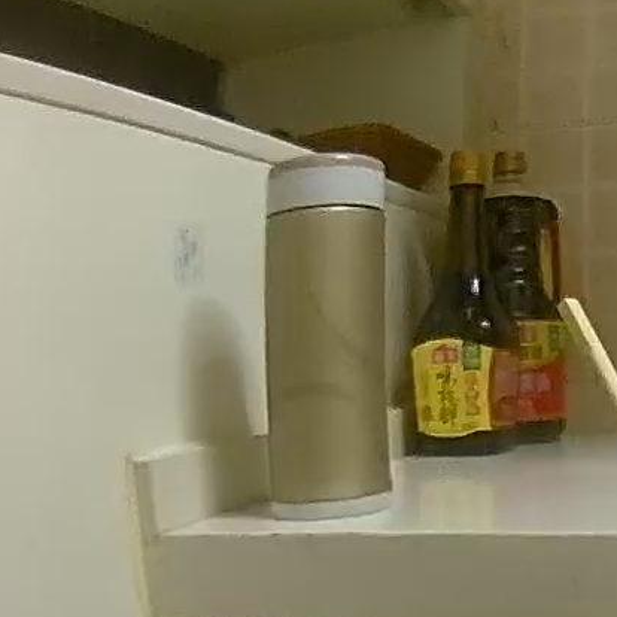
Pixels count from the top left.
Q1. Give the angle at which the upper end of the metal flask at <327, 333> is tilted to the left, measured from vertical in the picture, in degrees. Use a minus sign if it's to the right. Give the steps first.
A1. Ends: upper <328, 151>; lower <336, 516>
Result: 1

